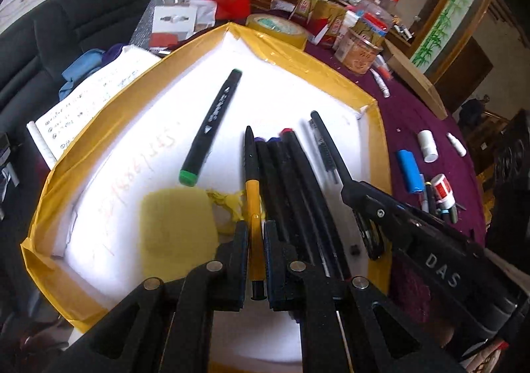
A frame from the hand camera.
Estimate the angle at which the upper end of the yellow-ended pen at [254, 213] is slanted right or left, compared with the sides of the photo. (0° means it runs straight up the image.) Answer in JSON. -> {"direction": "left", "degrees": 3}
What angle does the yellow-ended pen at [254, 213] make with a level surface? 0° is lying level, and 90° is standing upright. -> 6 deg
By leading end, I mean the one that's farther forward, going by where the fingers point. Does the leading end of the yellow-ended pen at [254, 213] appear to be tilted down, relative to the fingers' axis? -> No
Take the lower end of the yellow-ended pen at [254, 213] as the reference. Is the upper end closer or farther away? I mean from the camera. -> Farther away
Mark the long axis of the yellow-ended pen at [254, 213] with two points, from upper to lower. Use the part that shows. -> [249, 126] and [259, 300]
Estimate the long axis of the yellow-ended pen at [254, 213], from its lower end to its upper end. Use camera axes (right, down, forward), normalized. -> (-0.08, -0.88, 0.47)
